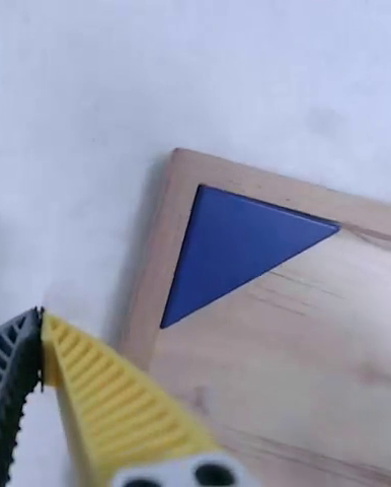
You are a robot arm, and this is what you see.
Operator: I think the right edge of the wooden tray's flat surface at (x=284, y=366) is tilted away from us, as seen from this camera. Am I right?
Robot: yep
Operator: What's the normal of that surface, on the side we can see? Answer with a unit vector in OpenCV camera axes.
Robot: x=0.28, y=-0.01, z=-0.96
